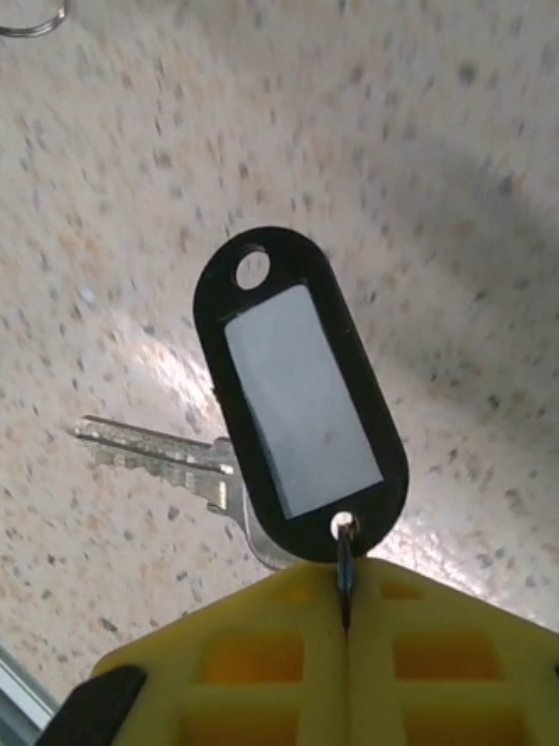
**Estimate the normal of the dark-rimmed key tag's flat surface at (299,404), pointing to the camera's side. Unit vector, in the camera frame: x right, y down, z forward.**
[-0.32, -0.08, -0.94]

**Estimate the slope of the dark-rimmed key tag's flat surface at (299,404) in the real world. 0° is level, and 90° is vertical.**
12 degrees.

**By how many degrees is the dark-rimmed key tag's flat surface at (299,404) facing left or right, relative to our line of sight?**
17 degrees left.

